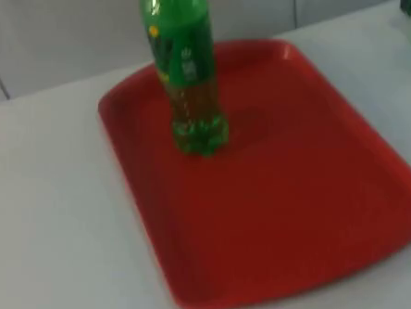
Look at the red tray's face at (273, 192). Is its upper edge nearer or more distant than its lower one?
more distant
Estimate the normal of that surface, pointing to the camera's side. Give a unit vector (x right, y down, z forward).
[-0.14, -0.75, -0.65]
